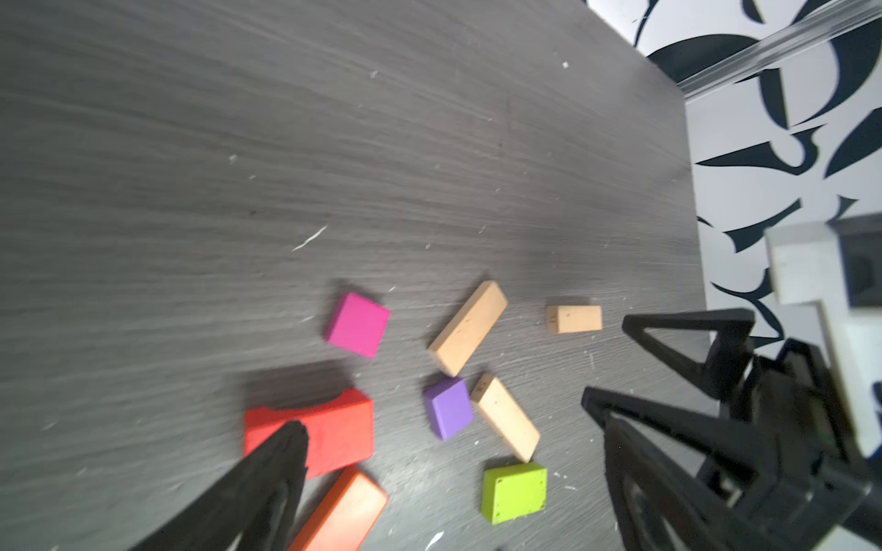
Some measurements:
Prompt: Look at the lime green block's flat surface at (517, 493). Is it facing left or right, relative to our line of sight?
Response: Right.

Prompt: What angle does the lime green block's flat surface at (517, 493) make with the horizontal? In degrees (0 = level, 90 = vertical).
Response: 2°.

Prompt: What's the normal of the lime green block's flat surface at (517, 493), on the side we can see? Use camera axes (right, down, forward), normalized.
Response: [0.52, -0.05, -0.85]

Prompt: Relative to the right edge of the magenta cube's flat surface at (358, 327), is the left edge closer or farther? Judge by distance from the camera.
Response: Closer.

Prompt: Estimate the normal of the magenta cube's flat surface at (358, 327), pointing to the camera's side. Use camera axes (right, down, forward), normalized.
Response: [0.53, -0.07, -0.85]

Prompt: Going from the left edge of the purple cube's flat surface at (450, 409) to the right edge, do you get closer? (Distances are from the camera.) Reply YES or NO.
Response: NO

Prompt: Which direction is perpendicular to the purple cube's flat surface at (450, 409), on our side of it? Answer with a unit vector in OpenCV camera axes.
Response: [0.53, -0.08, -0.84]

